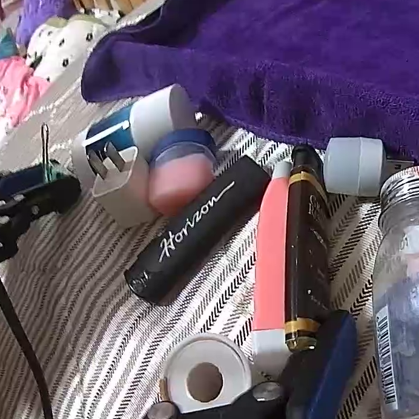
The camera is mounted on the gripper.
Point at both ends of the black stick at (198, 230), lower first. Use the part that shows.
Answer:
(136, 297) and (265, 166)
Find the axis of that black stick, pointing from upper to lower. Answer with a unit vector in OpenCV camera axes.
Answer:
(-0.74, 0.67, -0.03)
